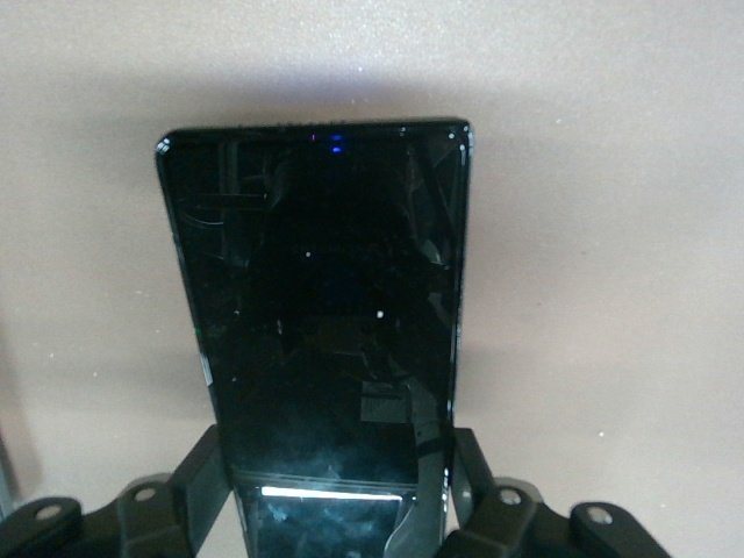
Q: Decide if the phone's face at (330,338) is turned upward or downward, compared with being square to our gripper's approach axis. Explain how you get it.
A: Normal (right, down, forward): (-0.02, 0.40, -0.92)
Fingers: (0.00, -0.11, 0.99)
Result: downward
